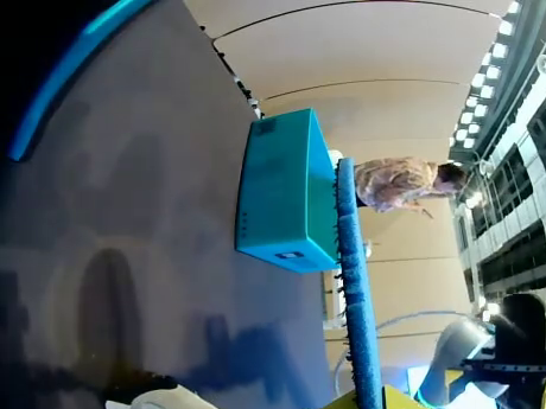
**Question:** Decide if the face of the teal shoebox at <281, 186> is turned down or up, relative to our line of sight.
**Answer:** Up.

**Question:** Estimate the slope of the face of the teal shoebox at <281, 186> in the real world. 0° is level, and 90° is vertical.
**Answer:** 89 degrees.

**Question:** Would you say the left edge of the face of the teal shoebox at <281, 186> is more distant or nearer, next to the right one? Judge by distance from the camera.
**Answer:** More distant.

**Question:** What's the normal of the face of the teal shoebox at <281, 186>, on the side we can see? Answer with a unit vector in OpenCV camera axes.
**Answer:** x=-0.43, y=-0.36, z=-0.83

